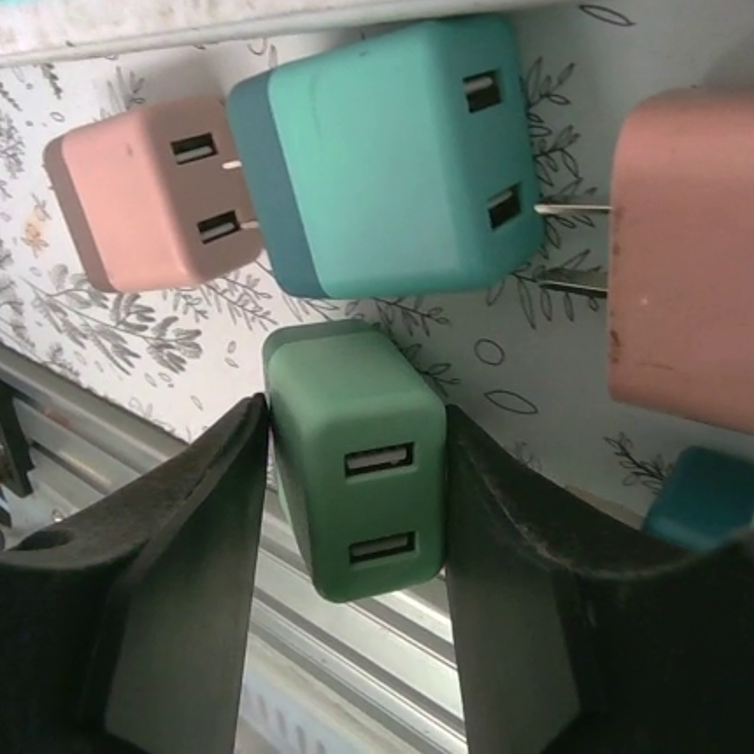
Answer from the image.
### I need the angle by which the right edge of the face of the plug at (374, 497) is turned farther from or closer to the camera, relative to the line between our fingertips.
13 deg farther from the camera

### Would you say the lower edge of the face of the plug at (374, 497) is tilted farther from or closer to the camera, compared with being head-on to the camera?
Farther from the camera

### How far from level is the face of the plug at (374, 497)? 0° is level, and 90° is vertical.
52 deg

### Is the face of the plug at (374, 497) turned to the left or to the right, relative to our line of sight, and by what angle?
16 deg to the right

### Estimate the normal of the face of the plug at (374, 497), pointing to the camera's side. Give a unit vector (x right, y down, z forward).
(0.24, 0.39, -0.89)

